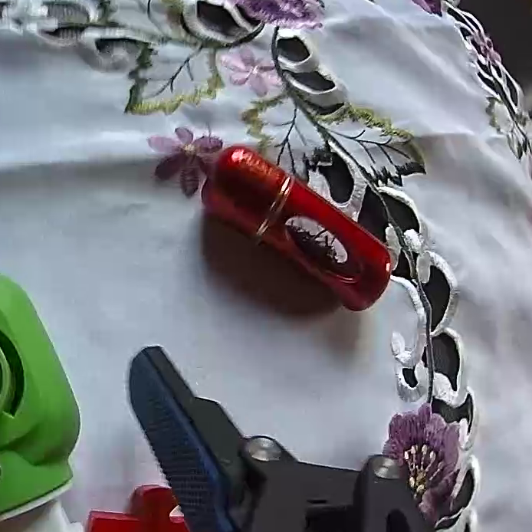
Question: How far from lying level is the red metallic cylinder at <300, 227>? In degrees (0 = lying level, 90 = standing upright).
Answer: 1°

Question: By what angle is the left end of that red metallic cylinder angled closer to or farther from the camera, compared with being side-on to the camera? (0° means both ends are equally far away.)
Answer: Closer to the camera by 12°

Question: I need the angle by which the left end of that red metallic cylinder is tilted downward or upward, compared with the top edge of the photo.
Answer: Upward by 36°

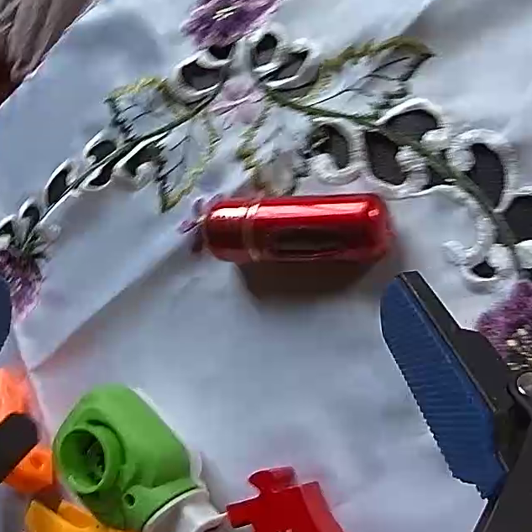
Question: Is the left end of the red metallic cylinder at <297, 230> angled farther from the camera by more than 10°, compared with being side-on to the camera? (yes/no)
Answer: Yes

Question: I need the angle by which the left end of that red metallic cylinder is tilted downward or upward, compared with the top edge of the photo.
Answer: Downward by 2°

